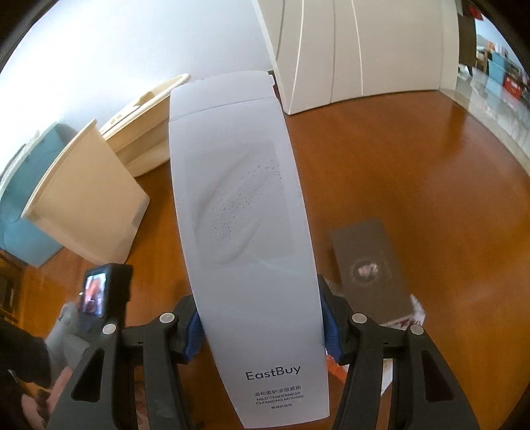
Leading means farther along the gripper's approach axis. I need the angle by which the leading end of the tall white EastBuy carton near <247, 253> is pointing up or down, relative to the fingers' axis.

up by 75°

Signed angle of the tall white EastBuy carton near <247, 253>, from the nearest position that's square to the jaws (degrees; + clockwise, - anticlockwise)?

-11

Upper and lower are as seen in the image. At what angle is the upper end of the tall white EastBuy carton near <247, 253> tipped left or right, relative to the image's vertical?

left by 11°

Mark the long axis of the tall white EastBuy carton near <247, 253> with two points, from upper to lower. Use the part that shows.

<219, 74> and <287, 428>

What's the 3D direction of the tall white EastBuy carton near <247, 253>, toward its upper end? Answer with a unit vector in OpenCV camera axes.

[-0.18, -0.98, 0.05]

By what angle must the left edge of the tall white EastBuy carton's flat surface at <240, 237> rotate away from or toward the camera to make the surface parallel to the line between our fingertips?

turn it away from the camera by 4°

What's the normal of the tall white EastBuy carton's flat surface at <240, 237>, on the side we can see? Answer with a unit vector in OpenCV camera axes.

[0.07, -0.07, -0.99]

